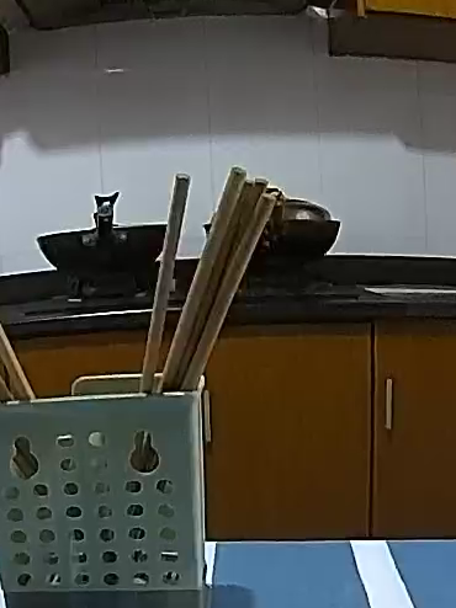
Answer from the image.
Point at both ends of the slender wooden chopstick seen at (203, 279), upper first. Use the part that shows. (242, 168) and (165, 391)
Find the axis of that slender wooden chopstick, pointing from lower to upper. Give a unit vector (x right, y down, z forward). (0.31, -0.86, -0.40)
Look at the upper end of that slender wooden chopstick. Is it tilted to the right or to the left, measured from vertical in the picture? To the right
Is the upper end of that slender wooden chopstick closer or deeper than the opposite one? Closer
